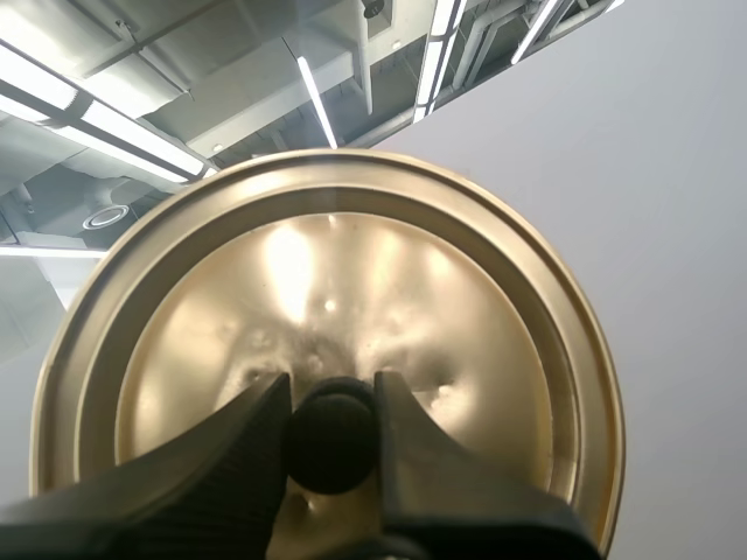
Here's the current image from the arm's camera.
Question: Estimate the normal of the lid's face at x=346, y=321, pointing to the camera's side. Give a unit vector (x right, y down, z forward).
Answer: [0.05, -0.13, -0.99]

